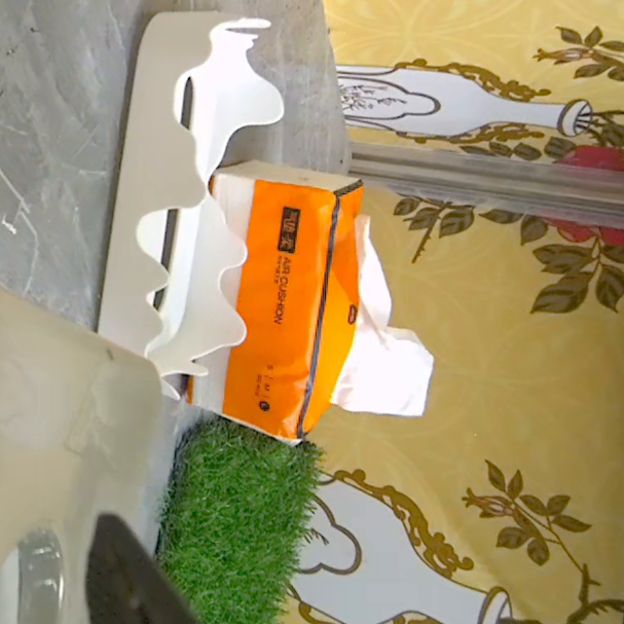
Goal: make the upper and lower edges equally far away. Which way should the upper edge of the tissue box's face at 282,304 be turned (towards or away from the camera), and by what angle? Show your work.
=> Normal (right, down, forward): [-0.12, 0.25, -0.96]
Result: Turn it away from the camera by 14 degrees.
